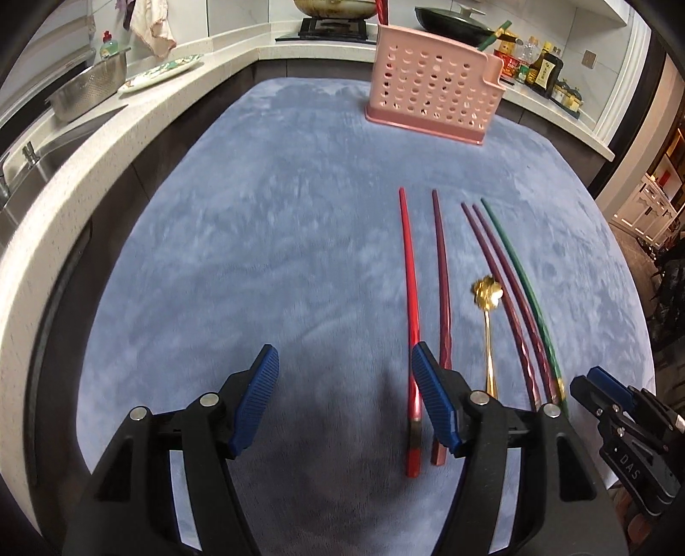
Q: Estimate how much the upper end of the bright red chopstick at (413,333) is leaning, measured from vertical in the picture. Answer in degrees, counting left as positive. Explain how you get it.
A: Ends: upper (401,187); lower (410,477)
Result: 2
